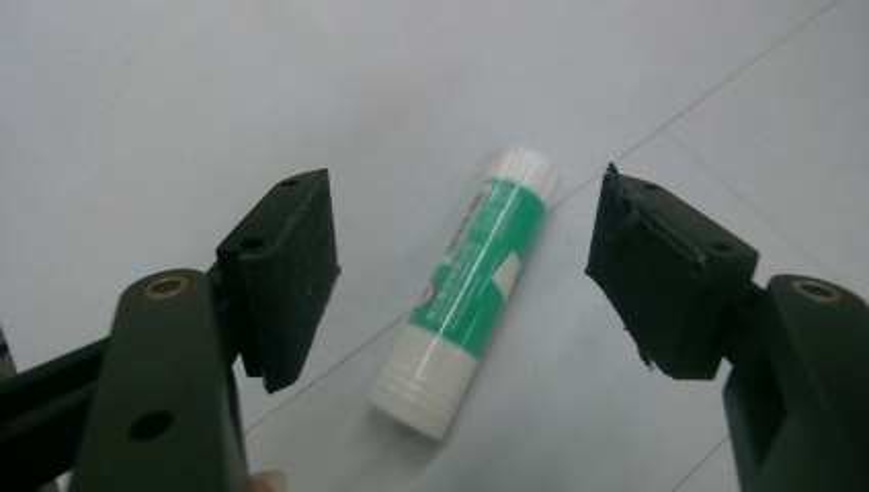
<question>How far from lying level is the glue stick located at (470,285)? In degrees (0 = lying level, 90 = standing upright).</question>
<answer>0°.</answer>
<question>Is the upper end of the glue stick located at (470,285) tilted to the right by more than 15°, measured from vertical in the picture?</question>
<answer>Yes.</answer>
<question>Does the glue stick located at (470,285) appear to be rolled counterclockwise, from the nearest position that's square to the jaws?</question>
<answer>No.</answer>
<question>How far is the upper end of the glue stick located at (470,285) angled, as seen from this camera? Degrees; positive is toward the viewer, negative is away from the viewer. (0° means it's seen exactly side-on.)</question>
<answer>-18</answer>
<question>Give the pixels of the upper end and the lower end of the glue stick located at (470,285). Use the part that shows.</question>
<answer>(536,152) and (401,421)</answer>
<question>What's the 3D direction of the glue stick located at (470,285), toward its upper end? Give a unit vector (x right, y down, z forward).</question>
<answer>[0.46, -0.83, 0.31]</answer>
